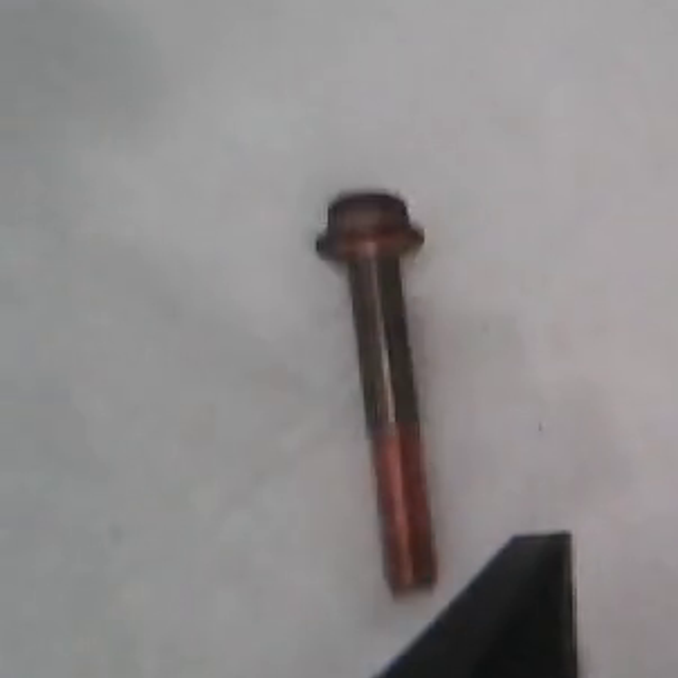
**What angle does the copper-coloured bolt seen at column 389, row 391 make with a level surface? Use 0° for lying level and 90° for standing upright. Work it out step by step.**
Ends: upper column 362, row 191; lower column 414, row 594
Axis, lower to upper (right, down, forward): (-0.12, -0.97, 0.20)
Up: (0.14, -0.28, -0.95)
Result: 4 degrees

